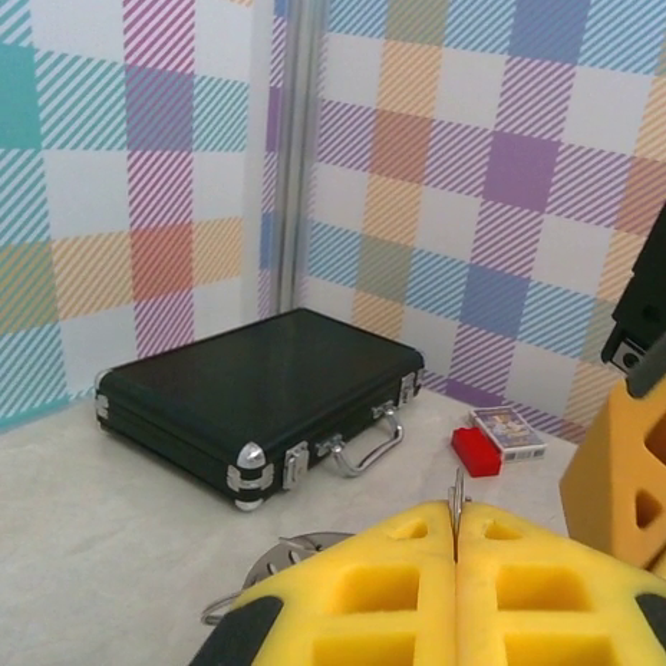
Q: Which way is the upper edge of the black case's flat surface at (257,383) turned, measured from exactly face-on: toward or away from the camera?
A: Away
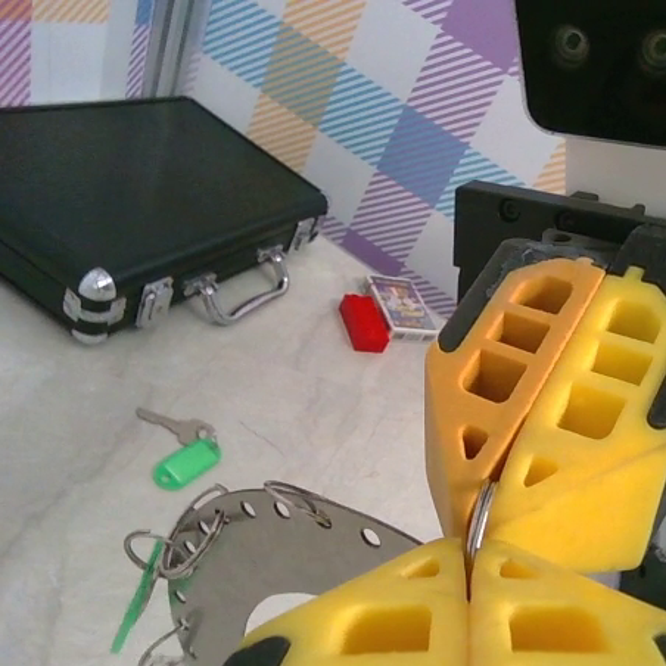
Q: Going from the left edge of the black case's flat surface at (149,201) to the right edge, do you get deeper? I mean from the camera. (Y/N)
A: Y
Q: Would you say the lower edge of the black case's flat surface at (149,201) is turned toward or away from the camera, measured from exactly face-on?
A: Toward
